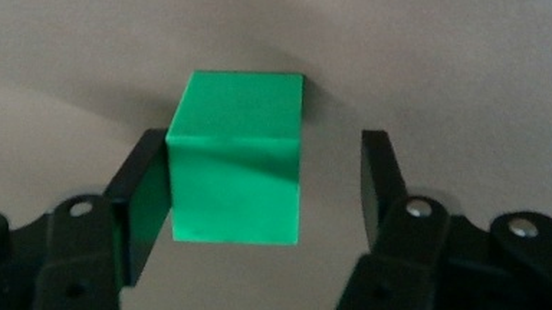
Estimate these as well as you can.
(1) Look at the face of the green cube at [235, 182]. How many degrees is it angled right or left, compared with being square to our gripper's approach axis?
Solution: 0 degrees
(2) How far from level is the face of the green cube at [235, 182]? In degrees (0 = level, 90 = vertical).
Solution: 7 degrees
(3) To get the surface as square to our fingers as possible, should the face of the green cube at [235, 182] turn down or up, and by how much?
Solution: turn it up by 7 degrees
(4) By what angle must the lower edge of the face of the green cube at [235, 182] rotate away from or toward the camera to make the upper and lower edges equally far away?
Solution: turn it toward the camera by 33 degrees
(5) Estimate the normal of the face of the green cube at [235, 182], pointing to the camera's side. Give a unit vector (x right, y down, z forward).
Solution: x=-0.04, y=0.51, z=-0.86
